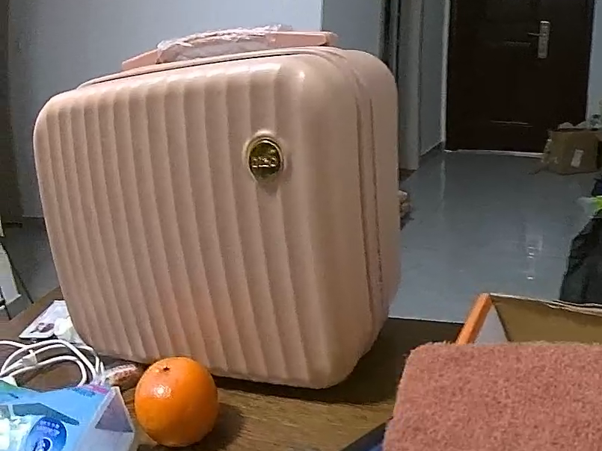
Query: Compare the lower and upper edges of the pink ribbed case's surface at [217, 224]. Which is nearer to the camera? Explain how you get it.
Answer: Normal (right, down, forward): [-0.42, 0.32, -0.85]
Result: the upper edge
